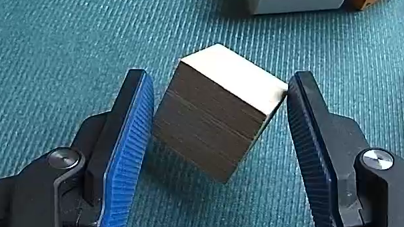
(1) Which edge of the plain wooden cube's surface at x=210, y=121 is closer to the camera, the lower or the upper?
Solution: the upper edge
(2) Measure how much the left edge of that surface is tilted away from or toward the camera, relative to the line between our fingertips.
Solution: 29° away from the camera
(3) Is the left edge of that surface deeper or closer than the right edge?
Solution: deeper
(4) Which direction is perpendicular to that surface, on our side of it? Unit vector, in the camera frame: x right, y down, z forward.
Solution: x=-0.50, y=0.47, z=-0.73
